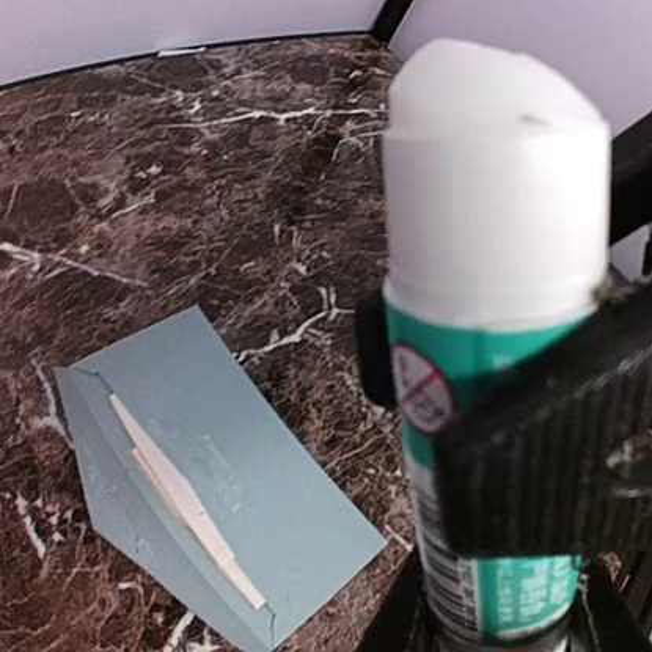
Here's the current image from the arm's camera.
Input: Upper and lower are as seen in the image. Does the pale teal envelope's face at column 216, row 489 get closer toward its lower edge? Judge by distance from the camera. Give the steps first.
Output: Normal (right, down, forward): x=0.29, y=-0.54, z=-0.79
Result: Yep.
